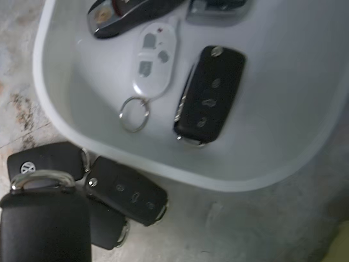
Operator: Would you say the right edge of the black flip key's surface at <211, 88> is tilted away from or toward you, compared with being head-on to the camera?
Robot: Away.
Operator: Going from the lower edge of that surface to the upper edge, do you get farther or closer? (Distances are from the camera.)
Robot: Farther.
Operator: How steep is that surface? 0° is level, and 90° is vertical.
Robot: 9°.
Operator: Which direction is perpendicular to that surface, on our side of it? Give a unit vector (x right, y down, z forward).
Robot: (0.28, -0.24, -0.93)
